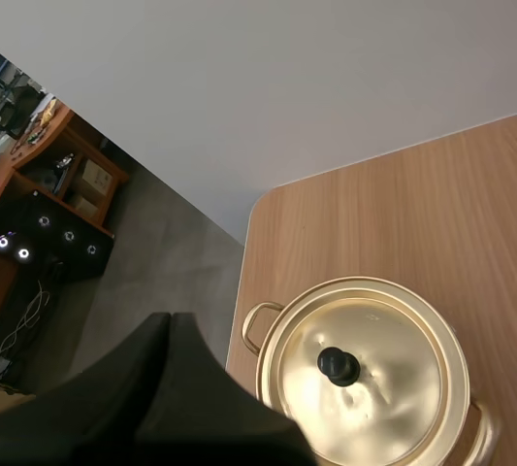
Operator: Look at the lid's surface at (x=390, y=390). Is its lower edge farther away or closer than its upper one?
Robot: closer
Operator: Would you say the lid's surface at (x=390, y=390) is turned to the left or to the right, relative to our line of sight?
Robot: left
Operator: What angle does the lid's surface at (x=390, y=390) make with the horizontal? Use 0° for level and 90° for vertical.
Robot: 3 degrees
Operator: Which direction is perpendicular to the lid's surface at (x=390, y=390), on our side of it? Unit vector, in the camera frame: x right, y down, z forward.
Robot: (-0.56, -0.45, -0.69)
